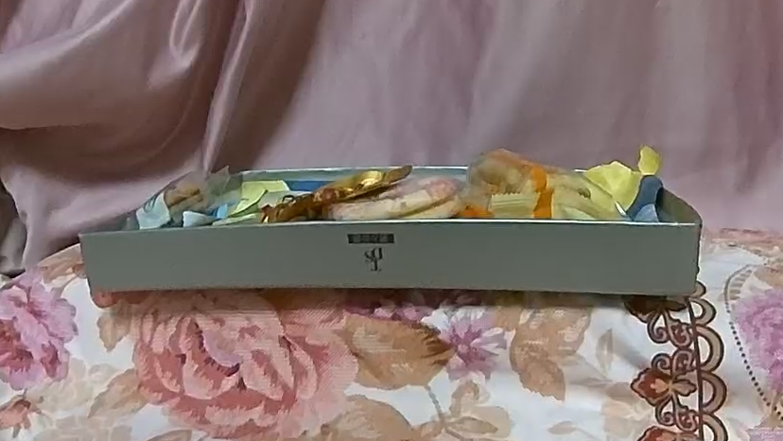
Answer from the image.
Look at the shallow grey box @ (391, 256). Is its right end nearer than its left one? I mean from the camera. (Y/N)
Y
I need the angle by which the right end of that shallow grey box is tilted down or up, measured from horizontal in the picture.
0 degrees
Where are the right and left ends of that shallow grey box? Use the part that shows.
(700, 263) and (81, 265)
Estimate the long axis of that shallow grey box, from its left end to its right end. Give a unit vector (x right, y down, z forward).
(0.98, -0.02, -0.21)
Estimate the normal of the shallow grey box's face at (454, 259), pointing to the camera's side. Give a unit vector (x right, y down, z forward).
(-0.18, 0.35, -0.92)
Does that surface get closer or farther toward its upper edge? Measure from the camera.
Closer
